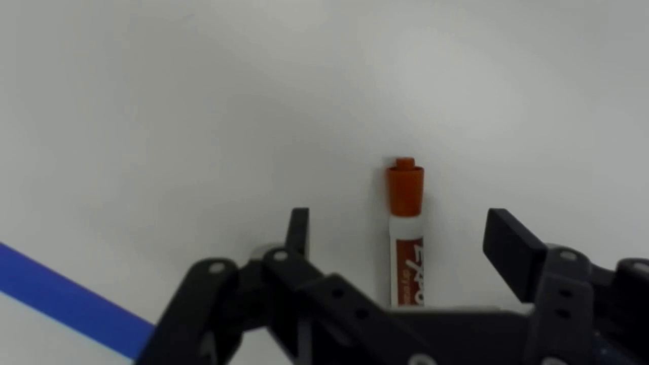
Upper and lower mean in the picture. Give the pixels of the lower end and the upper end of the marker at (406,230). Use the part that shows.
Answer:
(407,307) and (406,157)
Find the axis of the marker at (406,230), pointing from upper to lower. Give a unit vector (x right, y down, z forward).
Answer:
x=0.05, y=0.98, z=0.17
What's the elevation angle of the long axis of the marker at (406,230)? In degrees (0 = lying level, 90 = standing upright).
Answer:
1 deg
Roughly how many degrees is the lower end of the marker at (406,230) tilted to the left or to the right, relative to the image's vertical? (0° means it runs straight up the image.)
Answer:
0 deg
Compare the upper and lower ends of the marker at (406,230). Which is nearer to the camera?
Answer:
The upper end
